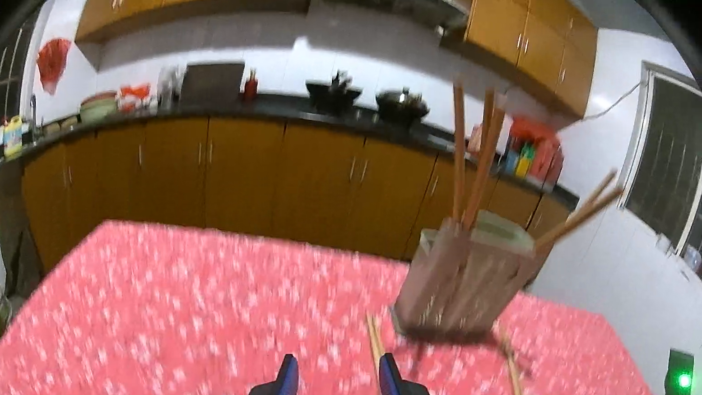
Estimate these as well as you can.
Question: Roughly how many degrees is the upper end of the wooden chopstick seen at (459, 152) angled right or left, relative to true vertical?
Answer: Left by 18°.

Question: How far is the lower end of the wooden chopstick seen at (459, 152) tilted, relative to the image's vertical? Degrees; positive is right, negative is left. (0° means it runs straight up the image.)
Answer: -1

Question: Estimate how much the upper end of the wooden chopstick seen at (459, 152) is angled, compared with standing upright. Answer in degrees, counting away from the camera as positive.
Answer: -17

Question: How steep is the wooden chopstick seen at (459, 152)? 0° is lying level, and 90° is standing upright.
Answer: 66°.

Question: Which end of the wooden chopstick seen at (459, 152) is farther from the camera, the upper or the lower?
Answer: Lower.

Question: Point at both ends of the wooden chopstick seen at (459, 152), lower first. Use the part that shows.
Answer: (456, 222) and (458, 83)

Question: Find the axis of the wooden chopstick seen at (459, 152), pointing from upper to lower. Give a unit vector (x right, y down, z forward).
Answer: [0.15, 0.88, 0.45]

